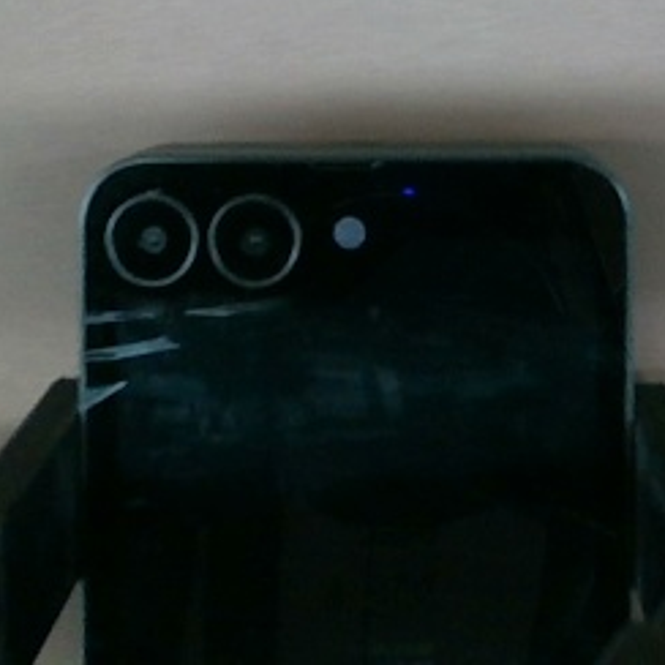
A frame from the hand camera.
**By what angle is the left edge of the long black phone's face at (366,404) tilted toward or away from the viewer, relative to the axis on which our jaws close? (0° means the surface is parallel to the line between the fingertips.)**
0 deg

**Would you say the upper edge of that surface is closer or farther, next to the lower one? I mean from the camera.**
Closer

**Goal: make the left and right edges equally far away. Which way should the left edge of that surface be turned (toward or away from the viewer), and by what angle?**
Turn it 3 deg toward the viewer

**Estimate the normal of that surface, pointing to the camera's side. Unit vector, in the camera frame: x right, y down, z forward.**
x=-0.09, y=0.25, z=-0.97

